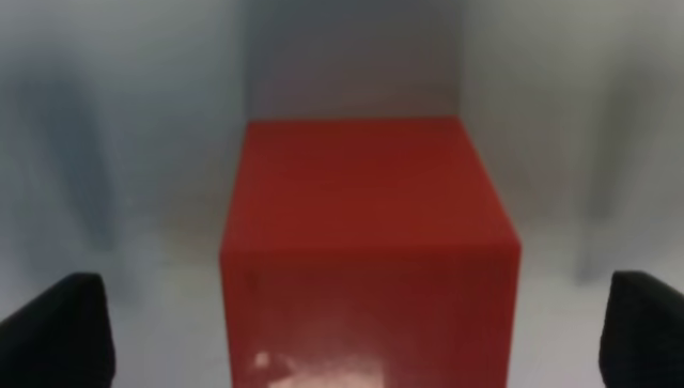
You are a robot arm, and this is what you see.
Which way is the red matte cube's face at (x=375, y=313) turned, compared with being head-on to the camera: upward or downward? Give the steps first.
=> Normal (right, down, forward): [0.03, 0.50, -0.87]
Result: down
